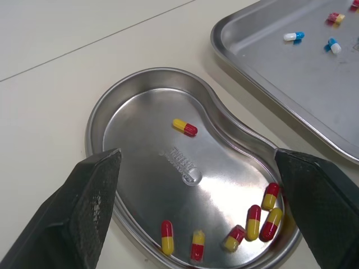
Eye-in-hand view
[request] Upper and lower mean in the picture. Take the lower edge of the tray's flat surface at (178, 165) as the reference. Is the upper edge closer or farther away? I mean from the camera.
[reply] farther away
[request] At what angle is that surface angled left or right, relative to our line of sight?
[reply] 3 deg left
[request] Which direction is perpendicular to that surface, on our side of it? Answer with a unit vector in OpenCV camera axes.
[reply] [-0.04, -0.51, -0.86]
